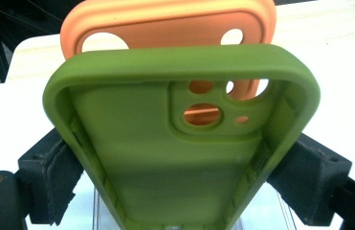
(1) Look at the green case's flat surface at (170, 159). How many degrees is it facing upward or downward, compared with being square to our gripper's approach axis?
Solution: down by 24°
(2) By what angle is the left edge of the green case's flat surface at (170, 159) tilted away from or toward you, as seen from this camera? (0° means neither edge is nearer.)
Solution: toward by 4°
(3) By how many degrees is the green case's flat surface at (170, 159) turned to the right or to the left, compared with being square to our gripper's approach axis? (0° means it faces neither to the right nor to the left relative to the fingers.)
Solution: left by 1°
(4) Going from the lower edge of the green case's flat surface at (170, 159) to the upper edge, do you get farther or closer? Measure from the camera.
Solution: closer
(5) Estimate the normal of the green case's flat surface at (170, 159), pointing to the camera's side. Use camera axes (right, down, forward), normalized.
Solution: (0.08, 0.66, -0.75)
